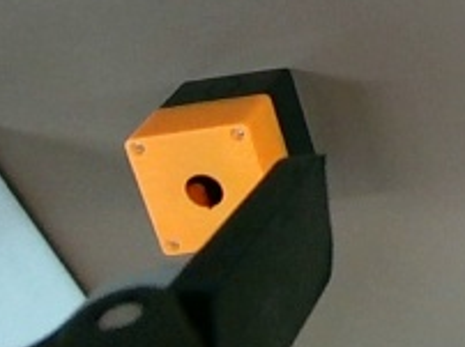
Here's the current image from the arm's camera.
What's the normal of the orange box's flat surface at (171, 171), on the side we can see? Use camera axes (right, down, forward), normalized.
(-0.38, 0.55, -0.74)
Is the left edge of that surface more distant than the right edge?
Yes
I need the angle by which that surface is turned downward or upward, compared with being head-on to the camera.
Down by 37°
